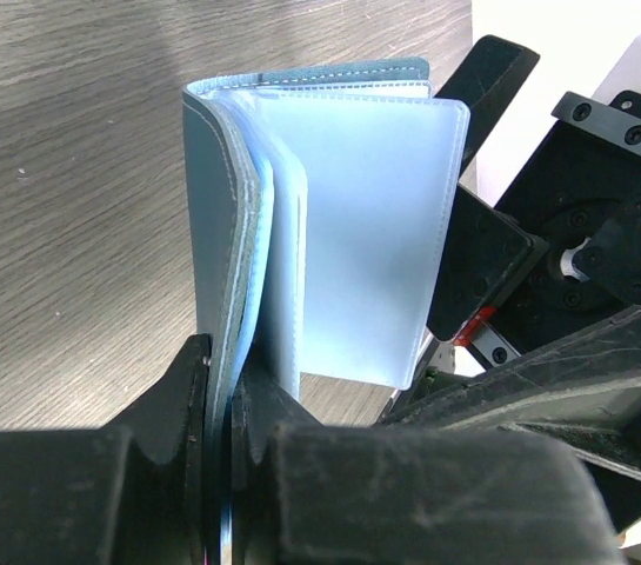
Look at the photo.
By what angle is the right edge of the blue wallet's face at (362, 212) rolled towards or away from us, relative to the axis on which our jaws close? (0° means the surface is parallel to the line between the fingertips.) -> 11° towards
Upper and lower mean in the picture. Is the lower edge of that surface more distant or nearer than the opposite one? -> More distant
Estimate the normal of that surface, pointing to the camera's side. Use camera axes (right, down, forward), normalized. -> x=-0.01, y=0.41, z=-0.91
